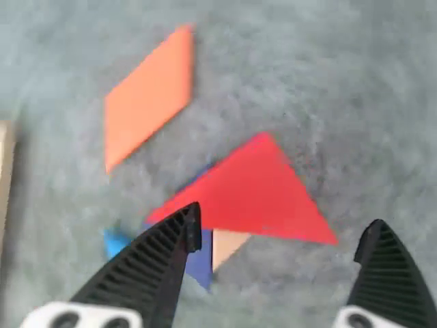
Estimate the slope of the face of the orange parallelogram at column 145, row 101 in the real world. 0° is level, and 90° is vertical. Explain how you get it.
Normal (right, down, forward): x=0.06, y=0.15, z=-0.99
Up: x=0.07, y=0.17, z=-0.98
Result: 1 degree.
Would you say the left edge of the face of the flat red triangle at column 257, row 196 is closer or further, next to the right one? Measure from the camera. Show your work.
Normal (right, down, forward): x=0.11, y=0.11, z=-0.99
Result: Closer.
